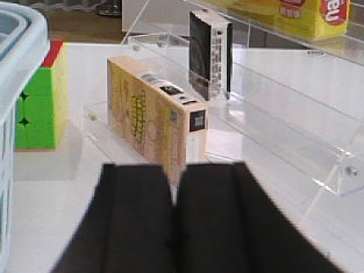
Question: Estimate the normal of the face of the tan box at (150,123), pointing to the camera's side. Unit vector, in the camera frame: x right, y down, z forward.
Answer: x=-0.85, y=0.22, z=-0.48

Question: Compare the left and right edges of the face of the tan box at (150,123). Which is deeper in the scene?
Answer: left

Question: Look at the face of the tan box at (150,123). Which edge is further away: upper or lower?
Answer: lower

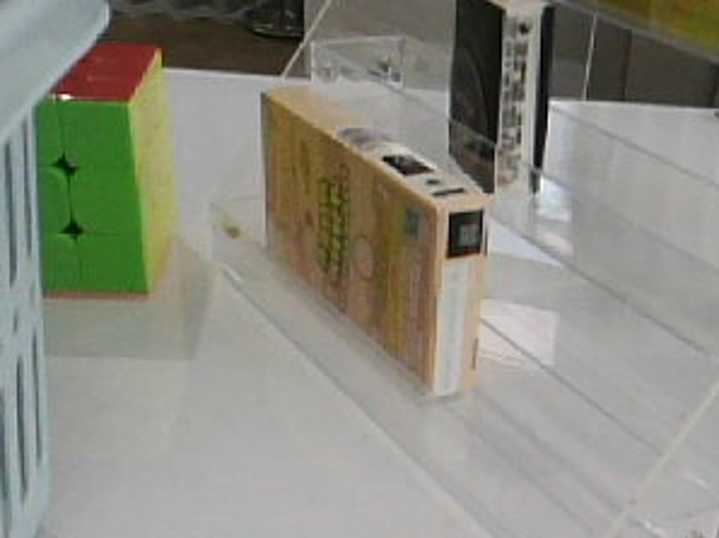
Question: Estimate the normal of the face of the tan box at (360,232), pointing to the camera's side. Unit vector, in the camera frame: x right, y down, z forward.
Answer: x=-0.88, y=0.17, z=-0.44

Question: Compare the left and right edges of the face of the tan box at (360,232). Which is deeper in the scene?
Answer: left

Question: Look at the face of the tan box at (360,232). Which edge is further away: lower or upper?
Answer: lower

